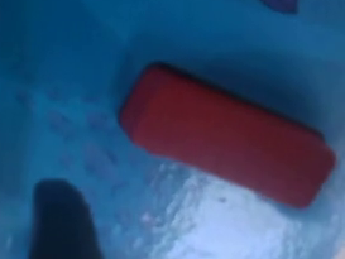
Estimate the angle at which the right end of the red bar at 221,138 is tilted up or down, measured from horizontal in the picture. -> Down by 23 degrees.
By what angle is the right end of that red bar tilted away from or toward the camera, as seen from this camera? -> Away by 20 degrees.
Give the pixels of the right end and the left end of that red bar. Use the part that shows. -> 325,182 and 126,97
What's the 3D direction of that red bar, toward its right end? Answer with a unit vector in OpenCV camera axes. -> (0.88, 0.39, 0.28)
